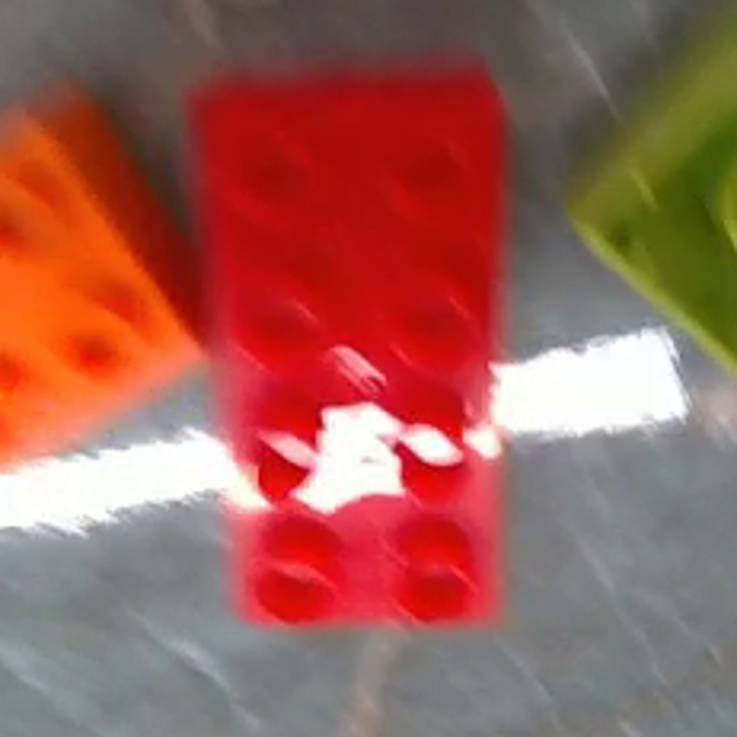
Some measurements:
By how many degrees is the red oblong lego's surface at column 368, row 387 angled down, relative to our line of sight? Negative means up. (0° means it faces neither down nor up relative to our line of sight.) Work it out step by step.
Normal (right, down, forward): [-0.07, 0.36, -0.93]
Result: 22
